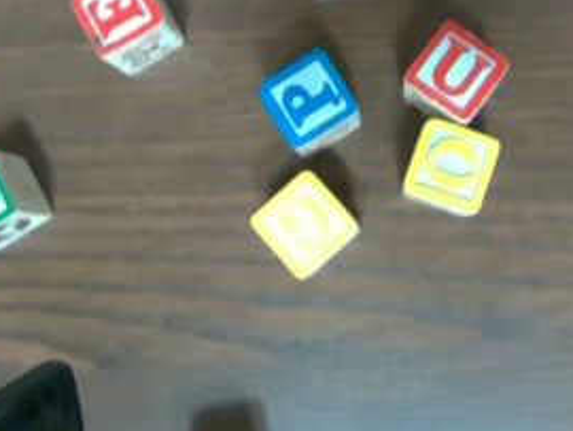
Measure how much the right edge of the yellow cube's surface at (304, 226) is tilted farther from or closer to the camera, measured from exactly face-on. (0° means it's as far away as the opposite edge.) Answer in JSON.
{"direction": "closer", "degrees": 6}
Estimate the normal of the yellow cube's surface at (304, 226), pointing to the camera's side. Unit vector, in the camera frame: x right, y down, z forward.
(-0.13, -0.03, -0.99)
